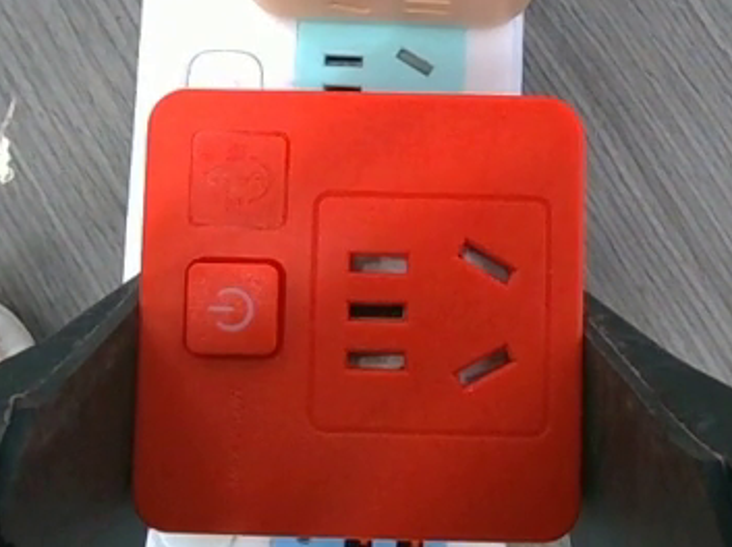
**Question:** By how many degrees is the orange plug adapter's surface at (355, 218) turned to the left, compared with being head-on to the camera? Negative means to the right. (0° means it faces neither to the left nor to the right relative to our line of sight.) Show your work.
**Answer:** Normal (right, down, forward): x=-0.02, y=0.01, z=-1.00
Result: 2

